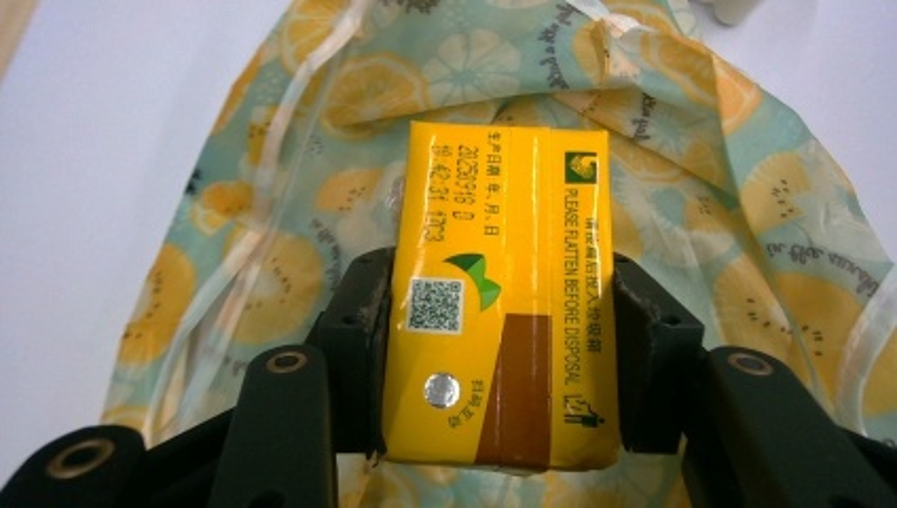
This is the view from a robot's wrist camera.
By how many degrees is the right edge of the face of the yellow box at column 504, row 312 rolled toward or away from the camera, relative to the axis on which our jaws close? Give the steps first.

Normal (right, down, forward): (-0.01, -0.32, -0.95)
Line between the fingertips: (1.00, 0.00, 0.00)
Result: Toward the camera by 1°

